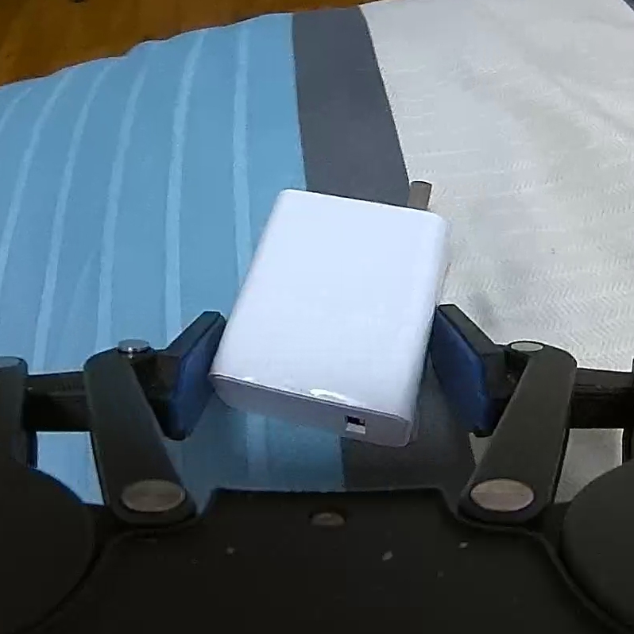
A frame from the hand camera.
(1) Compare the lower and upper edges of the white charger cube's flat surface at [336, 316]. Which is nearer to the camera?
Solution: the lower edge
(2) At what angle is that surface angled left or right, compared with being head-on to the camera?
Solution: 5 degrees left
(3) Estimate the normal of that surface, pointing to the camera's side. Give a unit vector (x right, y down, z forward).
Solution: x=-0.10, y=-0.46, z=-0.88
